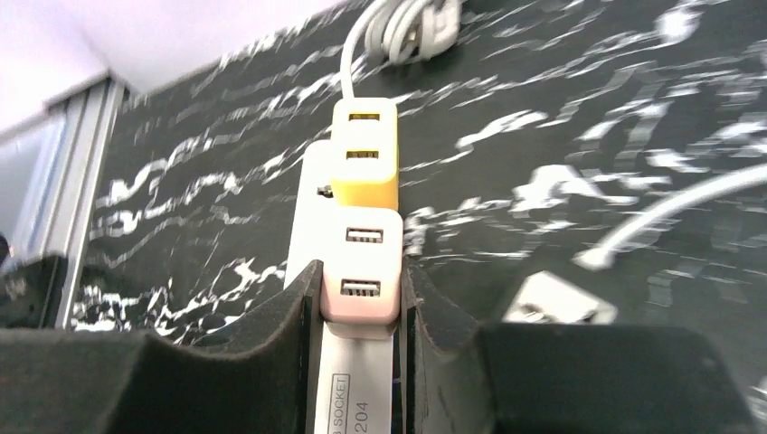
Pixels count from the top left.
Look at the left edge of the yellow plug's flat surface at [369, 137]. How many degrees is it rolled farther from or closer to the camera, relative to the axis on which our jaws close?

Farther from the camera by 5°

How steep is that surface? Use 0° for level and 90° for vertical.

15°

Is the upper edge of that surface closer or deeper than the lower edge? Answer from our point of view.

Deeper

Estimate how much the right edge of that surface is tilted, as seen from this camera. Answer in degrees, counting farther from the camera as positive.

-8

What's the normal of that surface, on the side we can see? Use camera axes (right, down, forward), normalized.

[-0.08, -0.35, -0.94]

